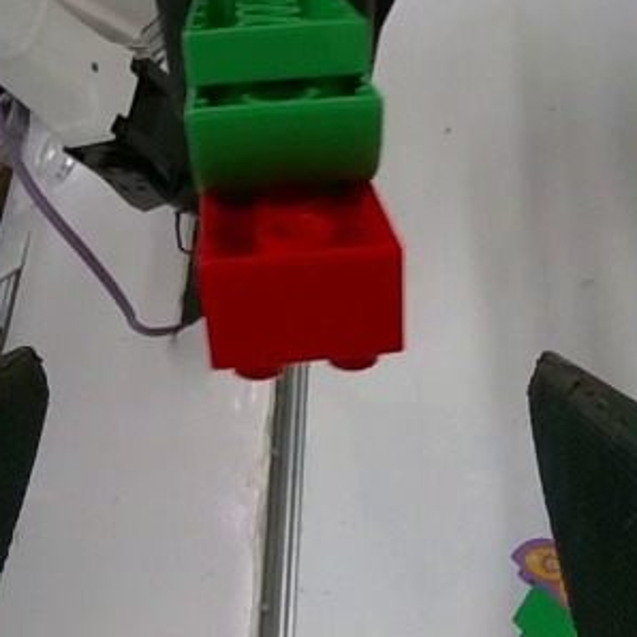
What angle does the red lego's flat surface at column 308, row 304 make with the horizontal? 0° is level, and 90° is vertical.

69 deg.

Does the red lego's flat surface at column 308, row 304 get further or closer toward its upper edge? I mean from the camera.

Closer.

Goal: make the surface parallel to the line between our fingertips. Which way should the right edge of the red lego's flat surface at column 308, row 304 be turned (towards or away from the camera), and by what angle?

Turn it towards the camera by 5 deg.

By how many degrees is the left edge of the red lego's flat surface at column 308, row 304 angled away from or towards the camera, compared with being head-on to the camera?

Towards by 4 deg.

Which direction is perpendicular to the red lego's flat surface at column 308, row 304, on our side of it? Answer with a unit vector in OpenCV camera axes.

(0.08, 0.41, -0.91)

